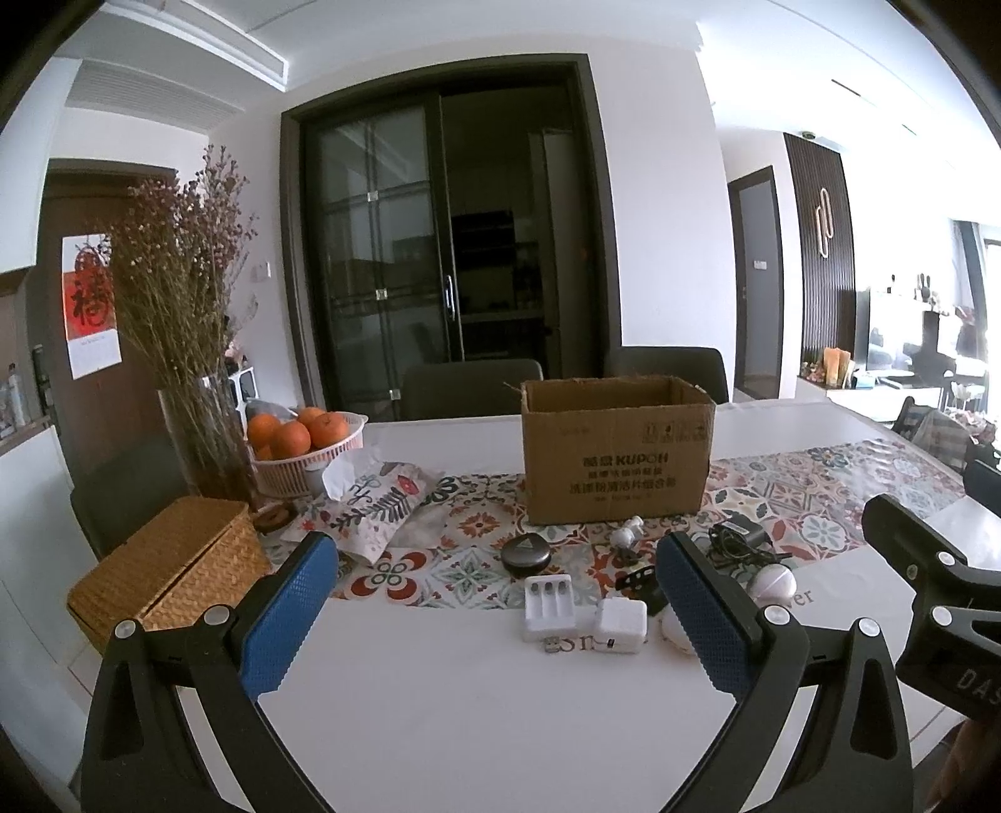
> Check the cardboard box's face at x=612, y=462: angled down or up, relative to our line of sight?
down
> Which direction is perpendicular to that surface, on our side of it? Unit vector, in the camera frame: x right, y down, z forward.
[-0.11, 0.31, -0.94]
